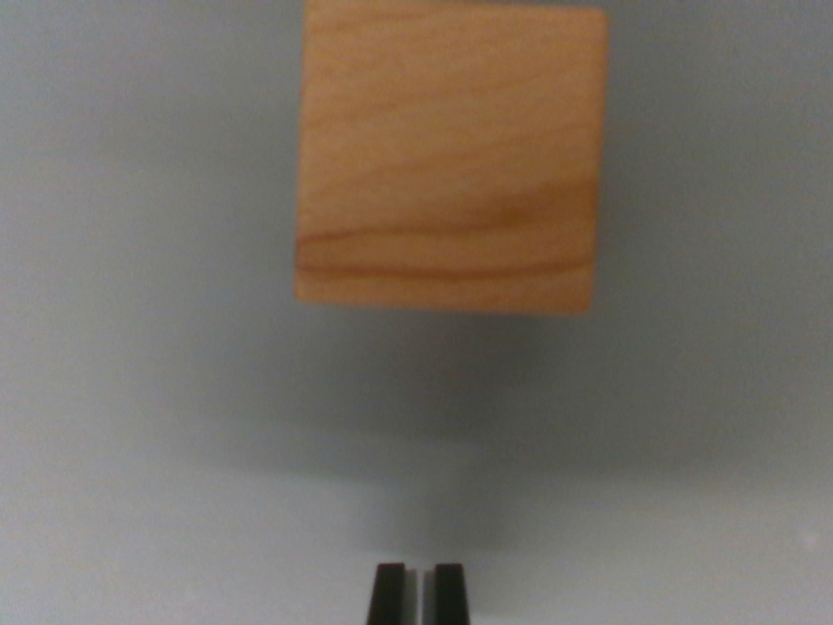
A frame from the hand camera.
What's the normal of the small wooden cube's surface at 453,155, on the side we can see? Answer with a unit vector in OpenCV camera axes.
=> [0.00, 0.06, -1.00]
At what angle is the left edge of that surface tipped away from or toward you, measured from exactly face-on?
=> Toward by 3 deg.
